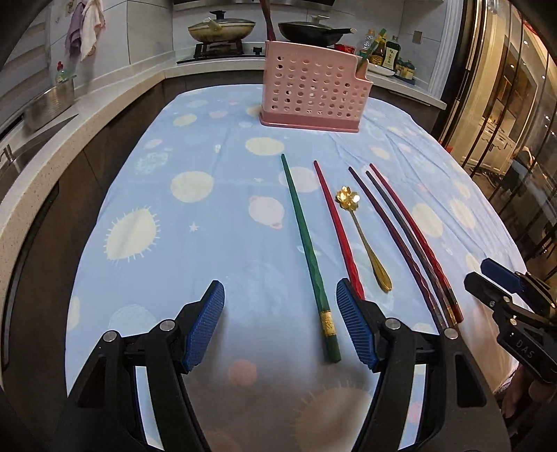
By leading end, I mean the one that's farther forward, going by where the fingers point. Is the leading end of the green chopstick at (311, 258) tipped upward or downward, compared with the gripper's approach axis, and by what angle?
Up by 36 degrees
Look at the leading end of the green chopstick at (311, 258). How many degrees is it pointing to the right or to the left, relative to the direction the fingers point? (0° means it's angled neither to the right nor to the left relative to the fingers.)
Left by 10 degrees
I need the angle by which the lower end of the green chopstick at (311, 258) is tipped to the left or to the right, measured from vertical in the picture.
Right by 15 degrees
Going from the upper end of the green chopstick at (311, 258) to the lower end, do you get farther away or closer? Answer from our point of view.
Closer
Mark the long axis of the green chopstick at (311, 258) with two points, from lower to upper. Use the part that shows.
(336, 362) and (281, 154)
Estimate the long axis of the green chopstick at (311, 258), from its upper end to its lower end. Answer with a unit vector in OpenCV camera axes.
[0.14, 0.77, -0.62]
